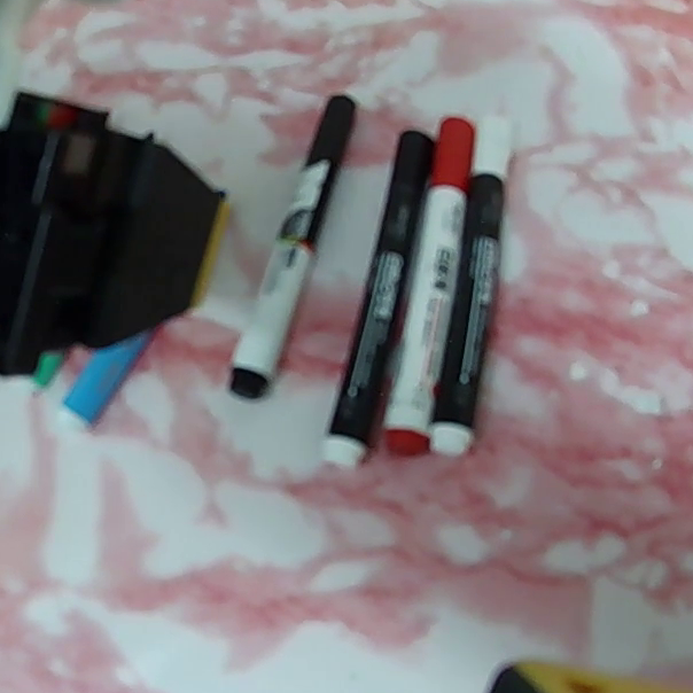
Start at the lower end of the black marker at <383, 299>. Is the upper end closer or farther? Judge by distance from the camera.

Farther.

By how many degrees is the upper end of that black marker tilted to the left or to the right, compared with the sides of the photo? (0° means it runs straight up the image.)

13° to the right.

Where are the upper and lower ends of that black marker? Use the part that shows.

<417, 131> and <341, 466>

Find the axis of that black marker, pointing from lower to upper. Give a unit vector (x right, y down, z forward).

(0.24, -0.90, 0.37)

